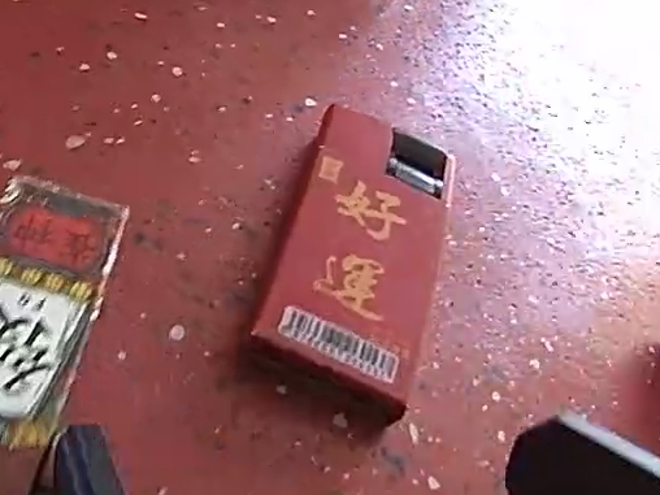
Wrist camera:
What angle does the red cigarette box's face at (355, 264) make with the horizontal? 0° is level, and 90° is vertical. 2 degrees
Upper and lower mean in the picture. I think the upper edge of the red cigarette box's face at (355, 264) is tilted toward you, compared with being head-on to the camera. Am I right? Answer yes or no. no
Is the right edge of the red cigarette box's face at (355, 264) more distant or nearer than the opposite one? more distant
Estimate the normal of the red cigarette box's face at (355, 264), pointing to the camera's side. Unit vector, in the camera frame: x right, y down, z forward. (0.36, -0.57, -0.74)
